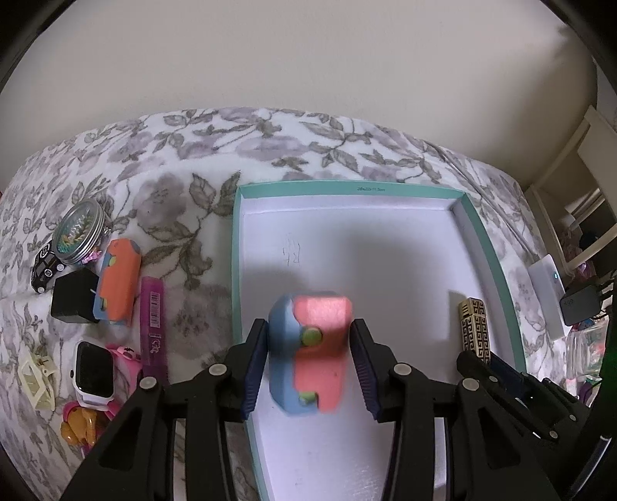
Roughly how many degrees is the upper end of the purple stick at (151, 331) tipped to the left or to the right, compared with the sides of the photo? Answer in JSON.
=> {"direction": "left", "degrees": 2}
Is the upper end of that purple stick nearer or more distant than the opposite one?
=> More distant
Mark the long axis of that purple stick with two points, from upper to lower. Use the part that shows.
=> (153, 276) and (156, 384)
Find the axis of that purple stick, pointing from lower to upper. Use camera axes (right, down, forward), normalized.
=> x=-0.19, y=-0.87, z=0.45
